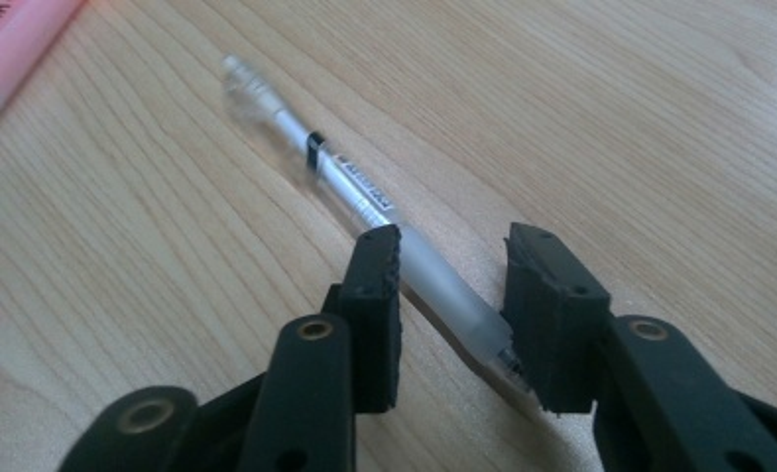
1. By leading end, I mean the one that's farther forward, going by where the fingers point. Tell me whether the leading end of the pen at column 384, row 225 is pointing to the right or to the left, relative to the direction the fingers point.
Left.
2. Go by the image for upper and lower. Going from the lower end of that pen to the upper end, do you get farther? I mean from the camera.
Yes.
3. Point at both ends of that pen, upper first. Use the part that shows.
column 223, row 59 and column 535, row 381
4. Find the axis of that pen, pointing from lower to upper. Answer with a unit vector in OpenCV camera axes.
x=-0.60, y=-0.63, z=0.49
